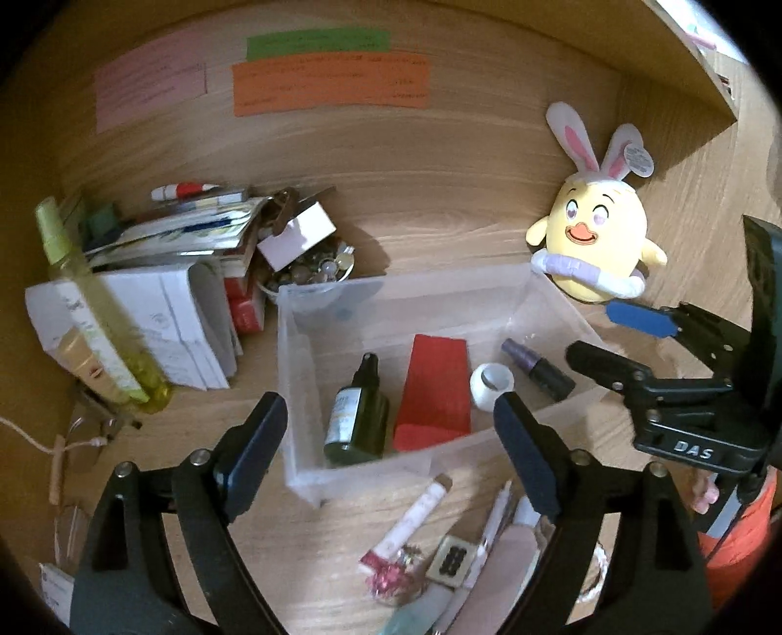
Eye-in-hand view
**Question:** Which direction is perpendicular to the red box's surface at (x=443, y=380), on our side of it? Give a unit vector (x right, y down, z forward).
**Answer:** x=0.10, y=-0.88, z=-0.47

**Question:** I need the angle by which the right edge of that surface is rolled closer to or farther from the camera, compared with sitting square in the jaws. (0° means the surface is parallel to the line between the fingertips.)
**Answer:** 5° farther.

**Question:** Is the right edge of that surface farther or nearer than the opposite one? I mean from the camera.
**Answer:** Farther.

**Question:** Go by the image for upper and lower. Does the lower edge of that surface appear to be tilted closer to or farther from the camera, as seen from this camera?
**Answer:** Closer.

